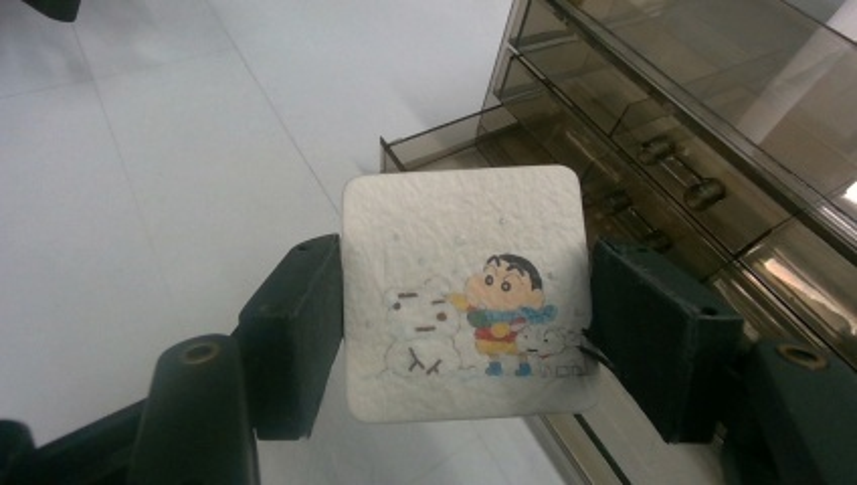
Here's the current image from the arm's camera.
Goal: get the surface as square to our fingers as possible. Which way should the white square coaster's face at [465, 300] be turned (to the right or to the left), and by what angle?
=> 0 deg
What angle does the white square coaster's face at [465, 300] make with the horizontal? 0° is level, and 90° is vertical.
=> 24 deg
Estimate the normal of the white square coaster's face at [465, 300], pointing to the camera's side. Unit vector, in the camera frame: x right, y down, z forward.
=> x=0.00, y=-0.17, z=-0.98
